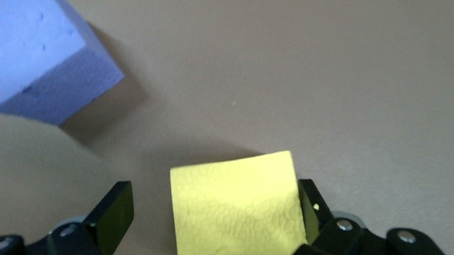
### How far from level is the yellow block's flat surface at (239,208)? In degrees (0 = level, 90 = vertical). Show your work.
Normal (right, down, forward): x=-0.02, y=-0.12, z=-0.99
Up: x=-0.01, y=-0.11, z=-0.99
Result: 1°

